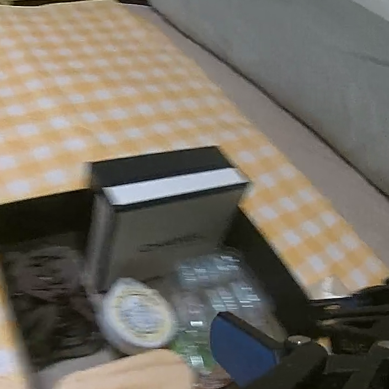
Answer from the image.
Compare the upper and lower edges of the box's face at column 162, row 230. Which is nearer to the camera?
The upper edge.
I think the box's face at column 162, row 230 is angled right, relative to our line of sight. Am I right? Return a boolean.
True
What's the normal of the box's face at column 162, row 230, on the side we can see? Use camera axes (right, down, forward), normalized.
(0.52, 0.64, -0.57)
